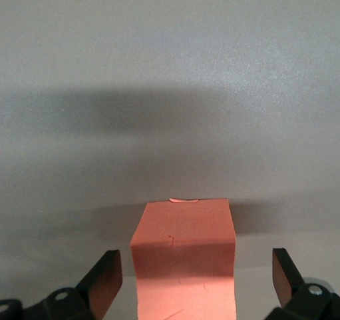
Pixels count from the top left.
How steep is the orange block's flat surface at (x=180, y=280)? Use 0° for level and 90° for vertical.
2 degrees

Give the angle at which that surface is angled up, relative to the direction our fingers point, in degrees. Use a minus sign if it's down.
-6

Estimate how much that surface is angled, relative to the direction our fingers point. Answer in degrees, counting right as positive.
2

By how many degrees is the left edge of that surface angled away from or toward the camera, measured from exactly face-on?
away by 4 degrees

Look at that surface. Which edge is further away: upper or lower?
lower

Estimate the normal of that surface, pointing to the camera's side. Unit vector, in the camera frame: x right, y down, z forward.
(-0.11, 0.21, -0.97)

